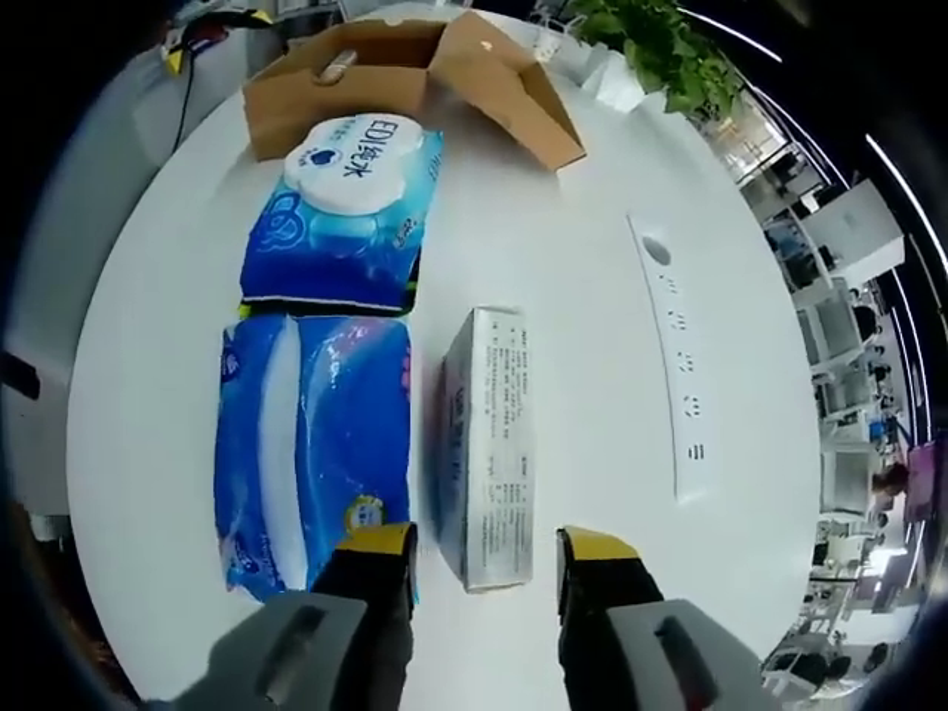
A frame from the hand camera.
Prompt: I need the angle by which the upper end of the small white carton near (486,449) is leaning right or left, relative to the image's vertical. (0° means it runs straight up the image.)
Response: 0°.

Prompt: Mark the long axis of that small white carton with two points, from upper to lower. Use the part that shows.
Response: (486,307) and (487,590)

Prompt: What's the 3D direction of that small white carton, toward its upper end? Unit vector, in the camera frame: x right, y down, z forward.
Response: [0.01, -0.94, 0.34]

